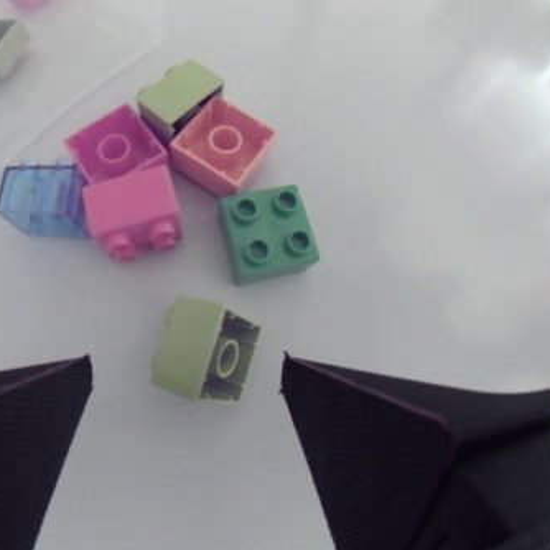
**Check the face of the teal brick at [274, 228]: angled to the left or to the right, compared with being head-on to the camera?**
to the right

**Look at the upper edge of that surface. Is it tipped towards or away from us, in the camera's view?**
away from us

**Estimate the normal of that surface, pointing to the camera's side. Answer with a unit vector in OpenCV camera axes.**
[0.24, -0.20, -0.95]

